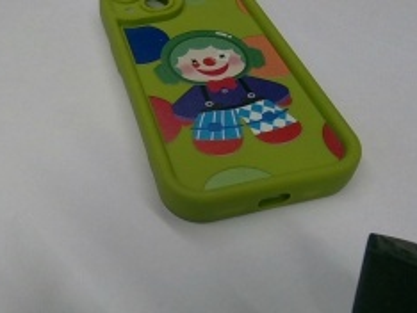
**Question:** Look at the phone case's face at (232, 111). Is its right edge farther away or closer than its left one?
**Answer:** Farther away

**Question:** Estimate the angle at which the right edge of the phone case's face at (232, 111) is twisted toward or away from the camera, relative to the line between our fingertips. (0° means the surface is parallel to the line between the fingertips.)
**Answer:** 5° toward

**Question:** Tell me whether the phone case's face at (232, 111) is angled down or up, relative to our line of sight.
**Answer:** Up

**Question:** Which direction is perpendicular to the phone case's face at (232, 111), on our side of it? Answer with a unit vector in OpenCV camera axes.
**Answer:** (0.10, -0.64, -0.77)

